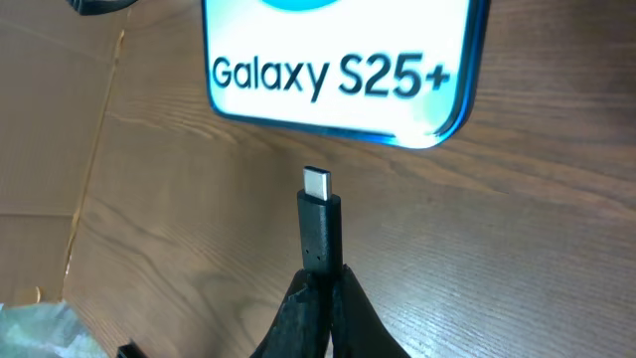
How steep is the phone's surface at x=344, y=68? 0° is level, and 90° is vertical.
20 degrees
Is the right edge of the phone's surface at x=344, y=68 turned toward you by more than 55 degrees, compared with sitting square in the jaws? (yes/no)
no
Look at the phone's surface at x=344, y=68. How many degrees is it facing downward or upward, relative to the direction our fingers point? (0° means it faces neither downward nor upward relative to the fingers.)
9 degrees up
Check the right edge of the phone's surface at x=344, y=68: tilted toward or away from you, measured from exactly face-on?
toward
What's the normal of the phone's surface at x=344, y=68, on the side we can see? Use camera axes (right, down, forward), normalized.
(-0.61, 0.22, -0.76)
